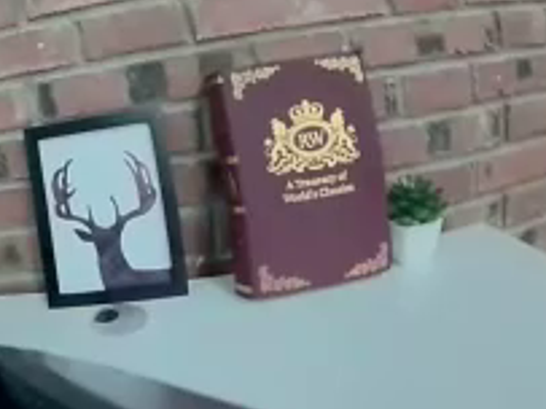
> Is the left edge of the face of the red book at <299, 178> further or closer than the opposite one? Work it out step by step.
Normal (right, down, forward): [0.37, 0.07, -0.93]
Result: Closer
